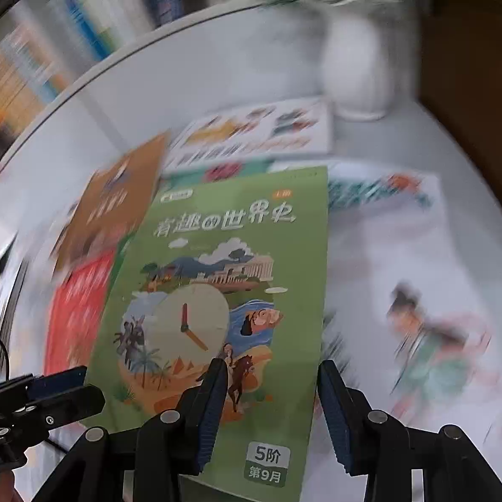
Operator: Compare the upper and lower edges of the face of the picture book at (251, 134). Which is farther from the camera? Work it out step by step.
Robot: Normal (right, down, forward): [-0.29, -0.58, -0.76]
Result: the upper edge
